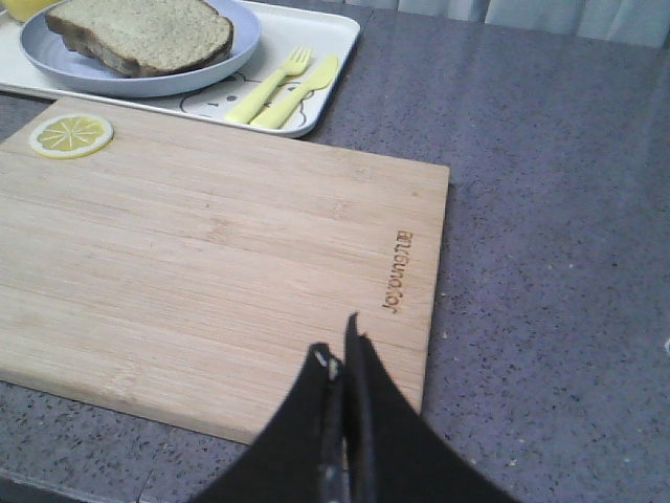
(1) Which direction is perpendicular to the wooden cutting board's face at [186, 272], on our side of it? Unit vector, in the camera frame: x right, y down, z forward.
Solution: x=0.06, y=-0.70, z=-0.71
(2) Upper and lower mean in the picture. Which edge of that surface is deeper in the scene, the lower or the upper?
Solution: upper
